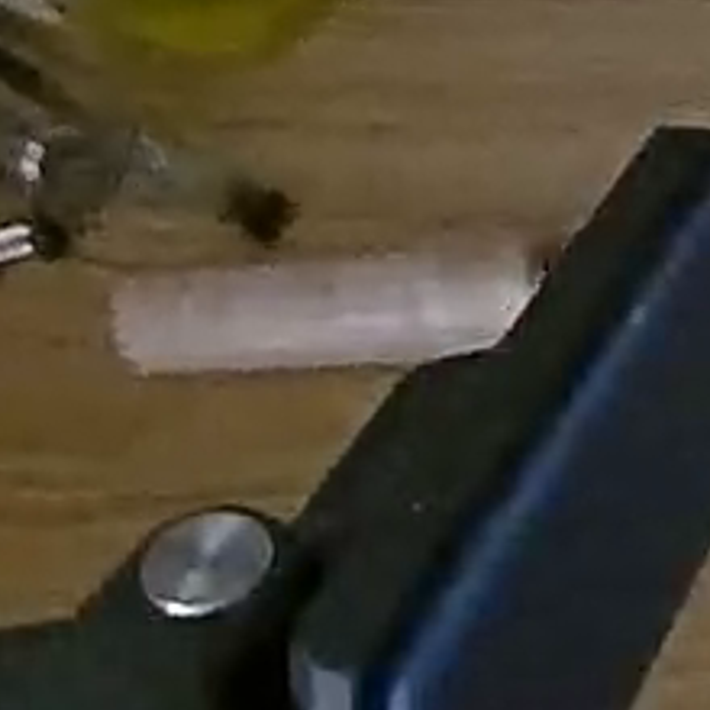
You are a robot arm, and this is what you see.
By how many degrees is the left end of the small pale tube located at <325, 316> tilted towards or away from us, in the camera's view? Away from us by 28 degrees
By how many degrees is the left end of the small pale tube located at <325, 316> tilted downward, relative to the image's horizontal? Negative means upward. 5
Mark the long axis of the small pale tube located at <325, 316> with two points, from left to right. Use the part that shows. <109, 332> and <543, 295>
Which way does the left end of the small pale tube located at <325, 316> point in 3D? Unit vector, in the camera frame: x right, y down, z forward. (-0.88, 0.11, 0.46)
